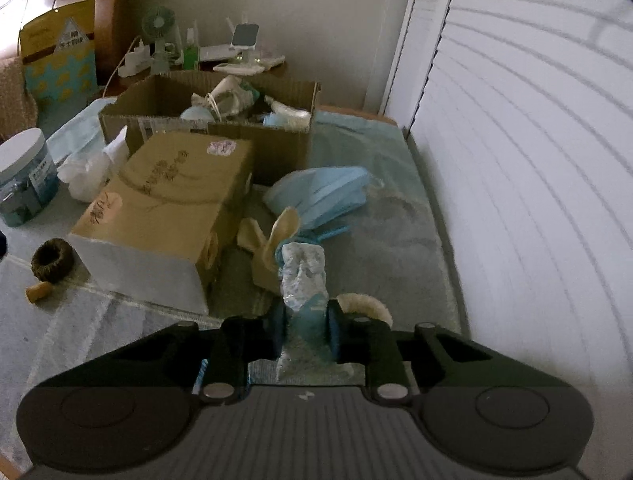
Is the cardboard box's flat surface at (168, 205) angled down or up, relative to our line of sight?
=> Up.
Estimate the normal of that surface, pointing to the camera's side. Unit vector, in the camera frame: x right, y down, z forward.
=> (0.19, -0.65, -0.74)
